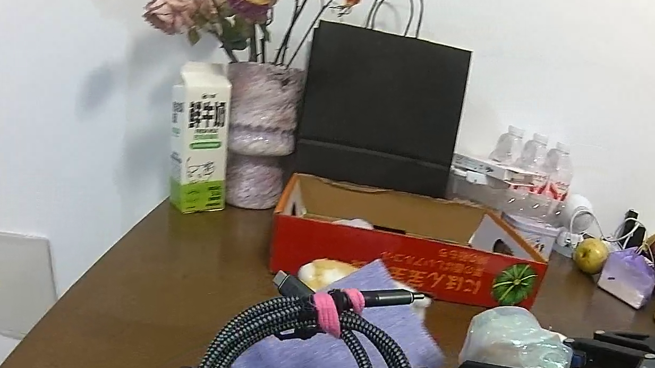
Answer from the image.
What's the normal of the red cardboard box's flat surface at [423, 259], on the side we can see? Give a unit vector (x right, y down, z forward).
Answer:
(-0.03, 0.25, -0.97)
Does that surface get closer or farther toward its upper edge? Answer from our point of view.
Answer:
closer
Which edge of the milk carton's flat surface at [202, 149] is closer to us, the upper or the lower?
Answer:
upper
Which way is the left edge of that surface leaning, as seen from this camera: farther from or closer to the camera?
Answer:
closer
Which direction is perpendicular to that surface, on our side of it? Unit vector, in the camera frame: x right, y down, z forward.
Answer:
(0.60, 0.25, -0.76)
